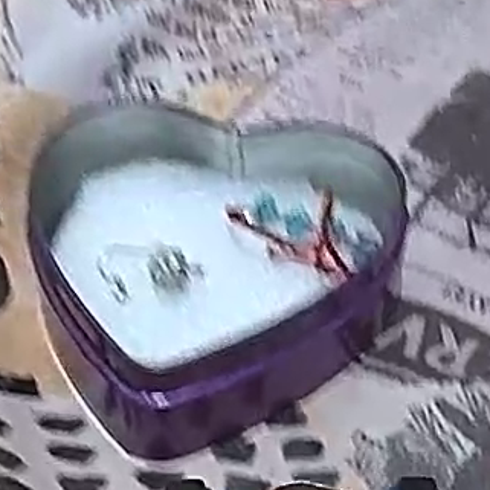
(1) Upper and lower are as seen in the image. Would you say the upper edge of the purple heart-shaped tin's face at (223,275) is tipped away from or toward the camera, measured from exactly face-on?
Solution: Away from the camera
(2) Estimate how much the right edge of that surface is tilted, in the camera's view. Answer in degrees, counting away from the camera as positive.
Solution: -6
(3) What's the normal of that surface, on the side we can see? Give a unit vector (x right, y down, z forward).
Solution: (-0.06, -0.70, -0.72)
